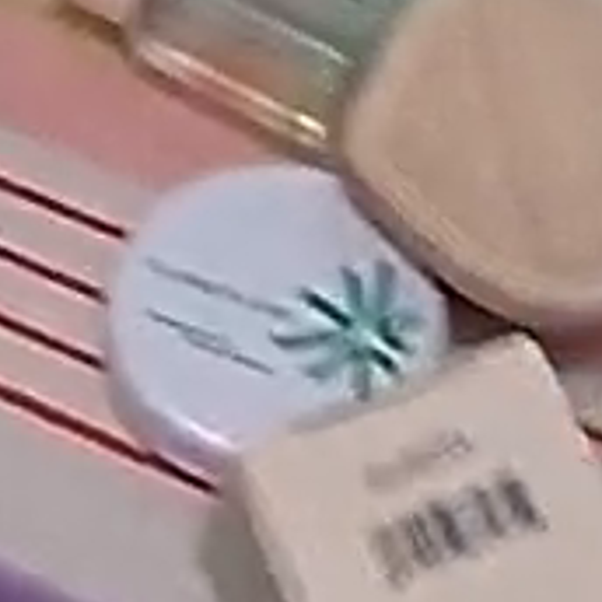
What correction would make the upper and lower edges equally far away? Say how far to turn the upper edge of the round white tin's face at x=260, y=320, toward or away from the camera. Turn it 27° toward the camera
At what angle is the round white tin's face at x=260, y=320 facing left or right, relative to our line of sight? 6° right
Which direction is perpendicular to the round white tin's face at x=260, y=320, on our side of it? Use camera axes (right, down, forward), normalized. x=0.11, y=-0.46, z=-0.88
